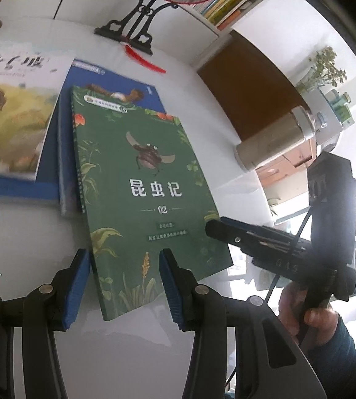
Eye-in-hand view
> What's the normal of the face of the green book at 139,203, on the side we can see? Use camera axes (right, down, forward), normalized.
[0.68, -0.36, -0.64]
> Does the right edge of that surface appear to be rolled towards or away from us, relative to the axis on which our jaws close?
Away
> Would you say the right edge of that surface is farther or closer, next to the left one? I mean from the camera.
Farther
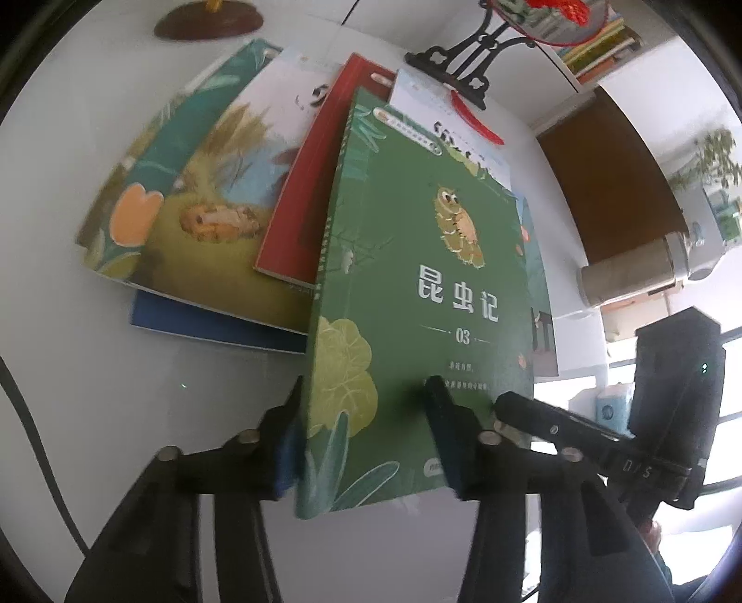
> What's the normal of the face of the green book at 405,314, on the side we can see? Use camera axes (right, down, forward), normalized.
[0.55, -0.21, -0.81]
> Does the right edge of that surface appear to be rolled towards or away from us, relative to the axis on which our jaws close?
Away
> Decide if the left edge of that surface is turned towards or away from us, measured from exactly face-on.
Towards
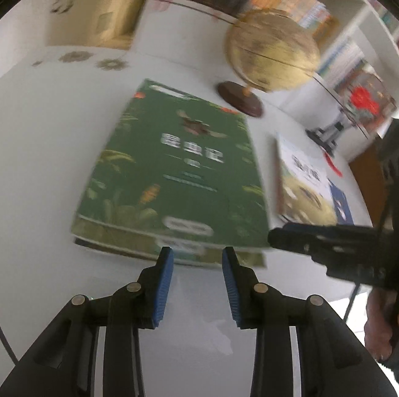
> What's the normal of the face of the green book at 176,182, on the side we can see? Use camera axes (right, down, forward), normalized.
[0.39, -0.47, -0.79]
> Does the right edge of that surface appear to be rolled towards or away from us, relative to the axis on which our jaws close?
Away
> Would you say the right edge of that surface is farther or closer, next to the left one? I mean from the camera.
Farther
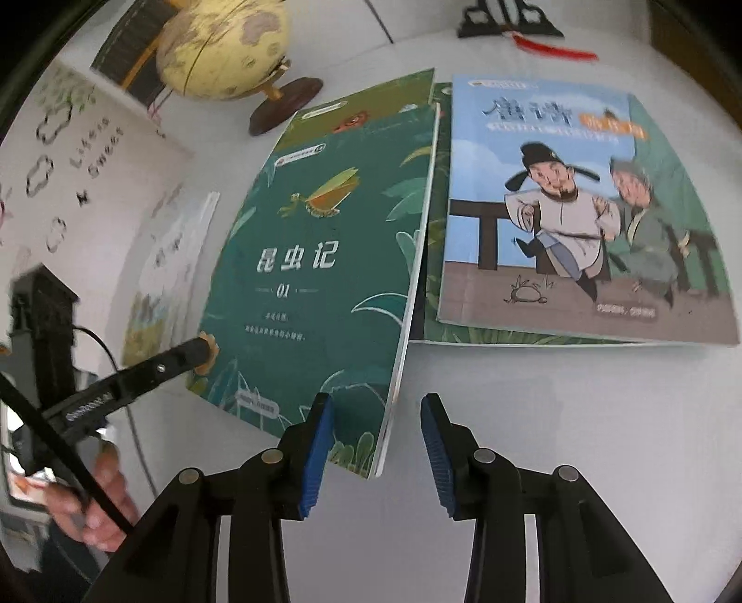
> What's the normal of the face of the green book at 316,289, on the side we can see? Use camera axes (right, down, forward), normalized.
[-0.44, -0.33, -0.84]
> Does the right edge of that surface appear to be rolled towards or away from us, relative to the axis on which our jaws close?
Towards
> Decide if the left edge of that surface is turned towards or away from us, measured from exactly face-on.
Away
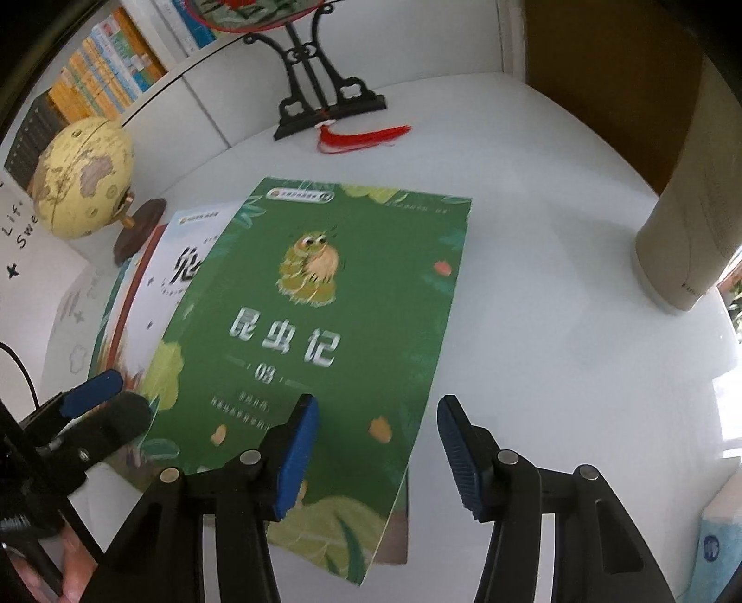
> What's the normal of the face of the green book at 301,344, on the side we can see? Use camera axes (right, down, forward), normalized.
[-0.15, -0.48, -0.86]
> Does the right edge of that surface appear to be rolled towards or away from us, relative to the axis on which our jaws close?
Towards
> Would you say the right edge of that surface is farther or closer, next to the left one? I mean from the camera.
Closer
